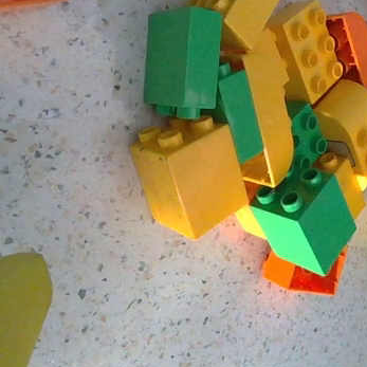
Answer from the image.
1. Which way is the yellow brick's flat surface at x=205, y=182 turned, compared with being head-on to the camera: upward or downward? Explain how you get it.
Normal (right, down, forward): x=0.54, y=0.19, z=-0.82
Result: Downward.
